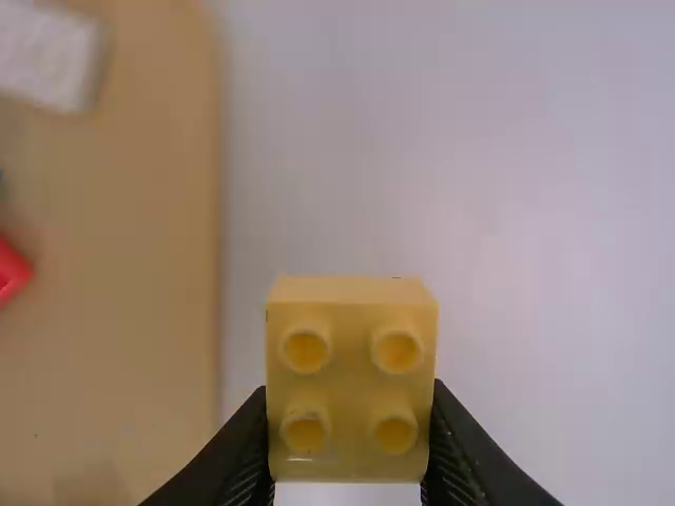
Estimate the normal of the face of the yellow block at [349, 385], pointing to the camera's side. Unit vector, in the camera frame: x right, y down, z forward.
x=0.00, y=0.04, z=-1.00
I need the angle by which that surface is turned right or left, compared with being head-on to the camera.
Right by 2°
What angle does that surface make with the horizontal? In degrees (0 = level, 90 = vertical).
7°
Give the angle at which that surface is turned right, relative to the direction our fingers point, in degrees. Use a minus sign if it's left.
2
